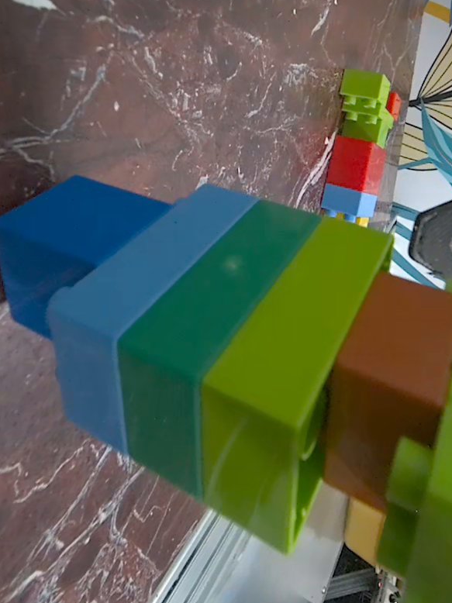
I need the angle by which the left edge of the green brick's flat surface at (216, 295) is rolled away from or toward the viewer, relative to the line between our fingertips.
2° away from the viewer
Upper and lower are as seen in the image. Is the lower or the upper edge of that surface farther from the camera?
the upper edge
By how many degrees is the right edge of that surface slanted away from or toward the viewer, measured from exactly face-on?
4° toward the viewer
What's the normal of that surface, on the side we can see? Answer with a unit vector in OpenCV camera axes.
[-0.03, -0.75, -0.67]
